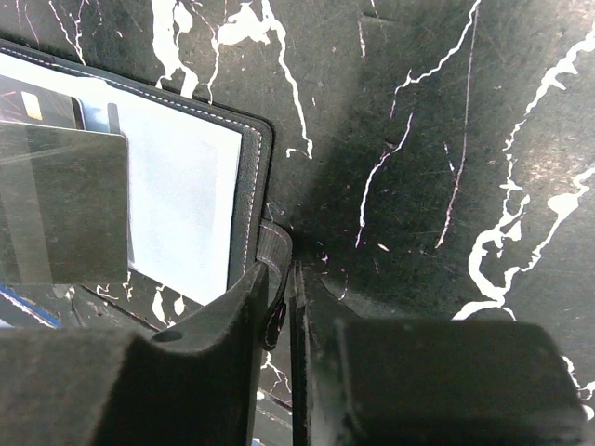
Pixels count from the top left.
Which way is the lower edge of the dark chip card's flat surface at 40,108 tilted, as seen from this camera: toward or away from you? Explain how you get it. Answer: Normal (right, down, forward): [-0.38, 0.46, -0.81]
Result: away
